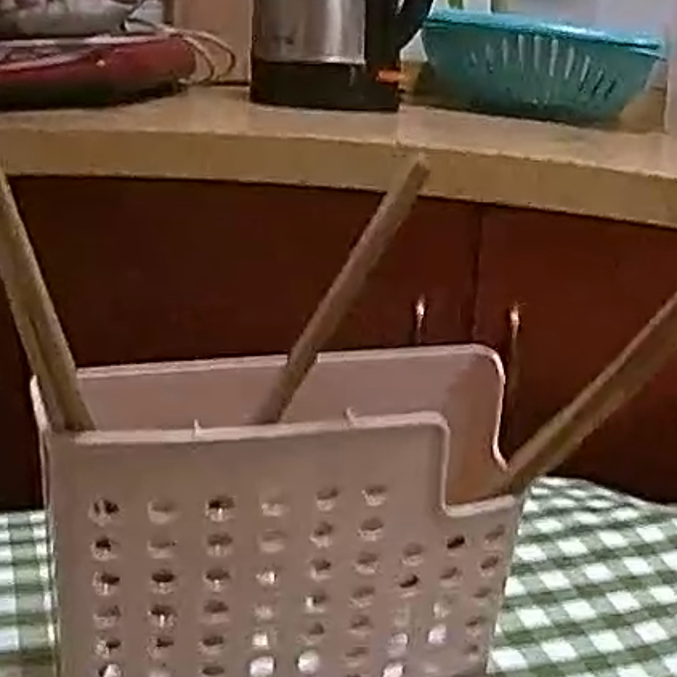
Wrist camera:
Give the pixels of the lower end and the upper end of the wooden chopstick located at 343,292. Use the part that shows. 261,427 and 425,156
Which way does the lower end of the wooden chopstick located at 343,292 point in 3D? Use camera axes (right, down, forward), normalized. [-0.51, 0.81, 0.28]
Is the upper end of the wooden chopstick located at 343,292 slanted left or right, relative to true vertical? Right.
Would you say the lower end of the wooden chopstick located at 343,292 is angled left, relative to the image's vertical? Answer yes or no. Yes.
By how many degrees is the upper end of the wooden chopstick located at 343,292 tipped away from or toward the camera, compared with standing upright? 1 degree toward.
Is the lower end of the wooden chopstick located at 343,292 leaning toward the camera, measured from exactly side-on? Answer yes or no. No.
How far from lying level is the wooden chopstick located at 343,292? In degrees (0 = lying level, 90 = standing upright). 63 degrees.
